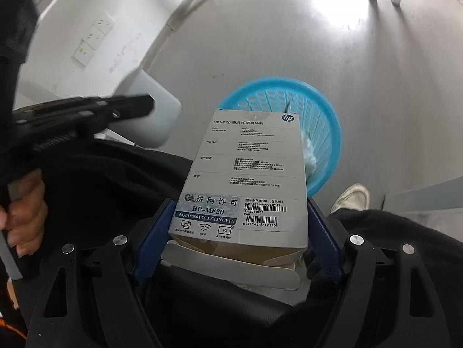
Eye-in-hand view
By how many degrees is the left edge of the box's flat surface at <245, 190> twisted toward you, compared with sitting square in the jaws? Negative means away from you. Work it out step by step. Normal (right, down, forward): x=-0.12, y=-0.59, z=-0.80
Line between the fingertips: x=1.00, y=0.00, z=-0.03
Result: -5
